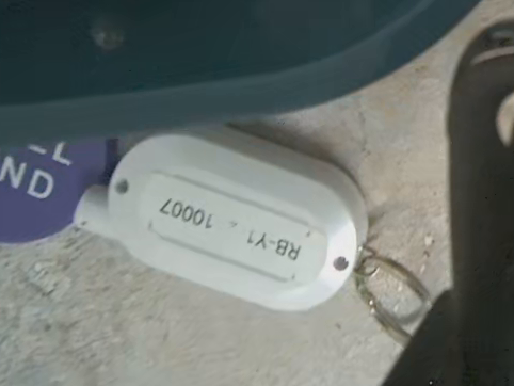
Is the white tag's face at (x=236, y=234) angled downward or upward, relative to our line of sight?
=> Down
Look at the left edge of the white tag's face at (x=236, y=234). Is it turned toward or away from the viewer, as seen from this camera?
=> Away
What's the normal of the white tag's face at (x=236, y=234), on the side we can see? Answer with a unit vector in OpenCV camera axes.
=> x=-0.43, y=0.45, z=-0.78
